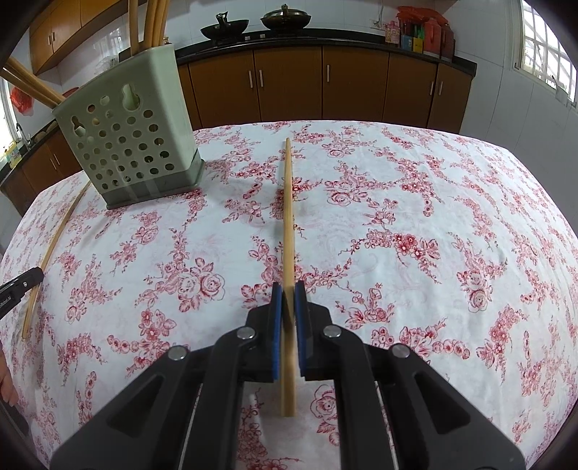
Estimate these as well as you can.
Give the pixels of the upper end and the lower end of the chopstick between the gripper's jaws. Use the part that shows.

(x=287, y=138) and (x=289, y=416)

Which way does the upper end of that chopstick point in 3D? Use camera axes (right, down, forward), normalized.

[-0.01, -0.78, 0.63]

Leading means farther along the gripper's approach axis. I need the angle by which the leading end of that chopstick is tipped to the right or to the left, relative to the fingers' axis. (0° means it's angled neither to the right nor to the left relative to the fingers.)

0°

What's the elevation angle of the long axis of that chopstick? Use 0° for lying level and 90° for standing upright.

1°

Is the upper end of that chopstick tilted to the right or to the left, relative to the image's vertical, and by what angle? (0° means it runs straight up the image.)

0°

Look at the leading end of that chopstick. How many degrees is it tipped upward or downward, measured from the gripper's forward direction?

upward by 36°

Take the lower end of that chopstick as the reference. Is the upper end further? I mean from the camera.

yes

